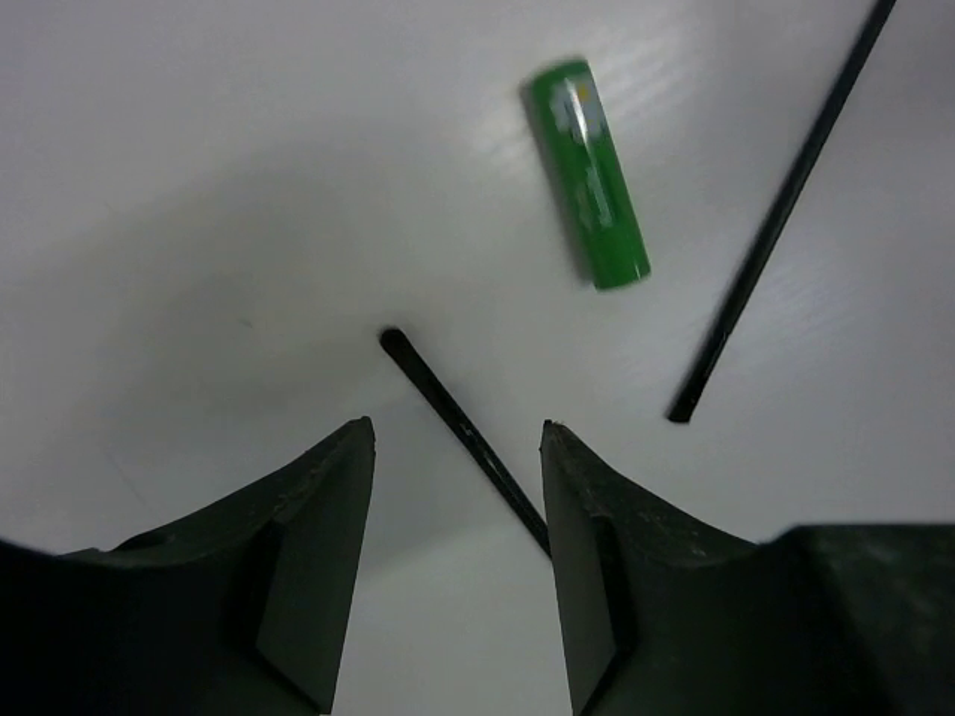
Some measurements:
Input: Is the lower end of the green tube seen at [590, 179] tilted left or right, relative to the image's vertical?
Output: Right.
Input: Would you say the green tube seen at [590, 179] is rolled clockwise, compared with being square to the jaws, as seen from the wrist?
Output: No.
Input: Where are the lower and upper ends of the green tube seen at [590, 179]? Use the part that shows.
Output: [627, 283] and [550, 67]
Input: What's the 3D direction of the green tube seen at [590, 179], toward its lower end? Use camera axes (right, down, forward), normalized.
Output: [0.40, 0.87, 0.29]
